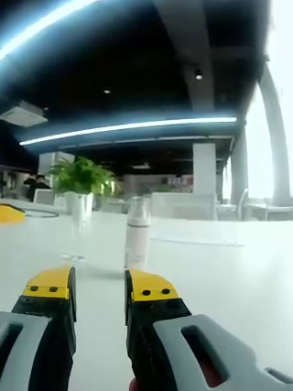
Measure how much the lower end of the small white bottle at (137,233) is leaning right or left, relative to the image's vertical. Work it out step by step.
Ends: lower (134,269); upper (140,197)
Result: left by 4°
